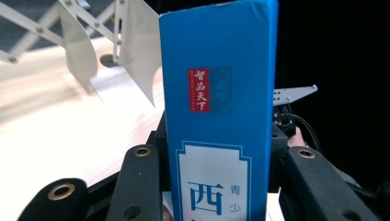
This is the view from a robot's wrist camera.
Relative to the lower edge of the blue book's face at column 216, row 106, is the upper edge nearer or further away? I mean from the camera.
nearer

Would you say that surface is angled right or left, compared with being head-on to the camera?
left

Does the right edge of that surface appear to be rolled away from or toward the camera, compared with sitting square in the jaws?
toward the camera

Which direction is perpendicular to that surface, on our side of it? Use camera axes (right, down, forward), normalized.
x=-0.26, y=0.21, z=-0.94

